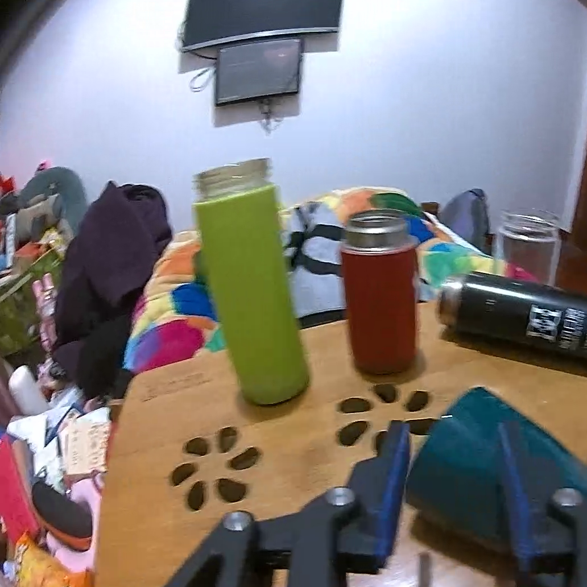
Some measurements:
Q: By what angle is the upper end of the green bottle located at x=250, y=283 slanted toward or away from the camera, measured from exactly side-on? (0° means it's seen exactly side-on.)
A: 22° toward the camera
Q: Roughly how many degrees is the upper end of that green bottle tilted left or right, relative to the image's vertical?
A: 10° left
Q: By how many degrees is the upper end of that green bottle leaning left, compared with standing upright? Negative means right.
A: -2
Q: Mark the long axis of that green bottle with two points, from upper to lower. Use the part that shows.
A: x=236, y=163 and x=279, y=402
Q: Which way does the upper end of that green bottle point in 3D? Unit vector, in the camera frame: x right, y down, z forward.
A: (-0.15, -0.91, -0.38)
